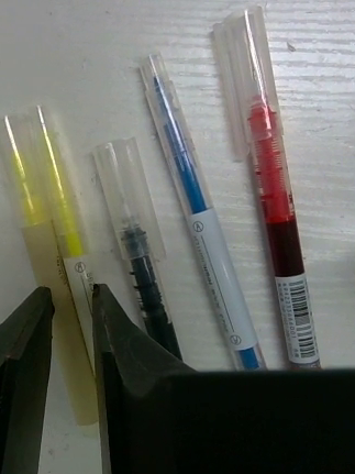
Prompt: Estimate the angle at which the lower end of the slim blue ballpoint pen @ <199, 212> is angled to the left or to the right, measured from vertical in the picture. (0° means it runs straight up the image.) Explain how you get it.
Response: Ends: lower <251, 371>; upper <146, 57>
Result: Right by 19°.

